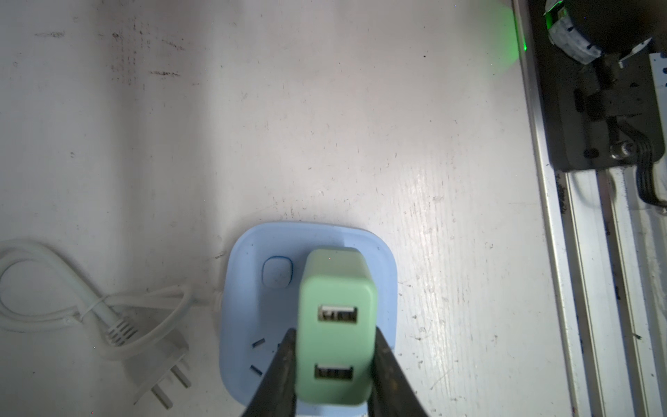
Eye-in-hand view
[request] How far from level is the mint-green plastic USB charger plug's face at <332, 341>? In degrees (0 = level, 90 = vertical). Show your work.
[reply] Normal (right, down, forward): (0.00, 0.06, -1.00)
Up: (0.02, -0.04, -1.00)
Result: 6 degrees
